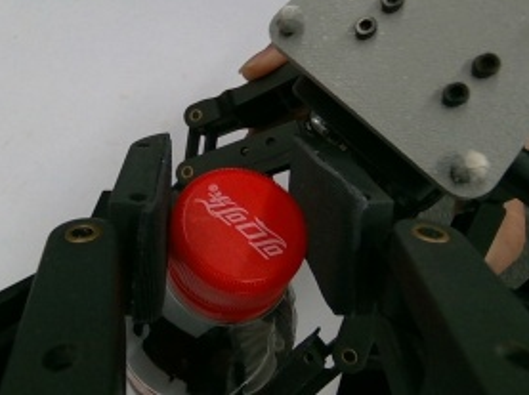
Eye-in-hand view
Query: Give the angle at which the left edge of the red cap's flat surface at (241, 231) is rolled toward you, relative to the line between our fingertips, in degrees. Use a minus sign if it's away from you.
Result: 8
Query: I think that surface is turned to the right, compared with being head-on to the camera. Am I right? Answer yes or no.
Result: Yes
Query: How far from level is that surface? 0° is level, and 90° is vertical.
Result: 3 deg
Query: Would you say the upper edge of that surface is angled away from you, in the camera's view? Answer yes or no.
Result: Yes
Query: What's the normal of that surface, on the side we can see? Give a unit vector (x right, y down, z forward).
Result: x=0.26, y=-0.53, z=-0.81
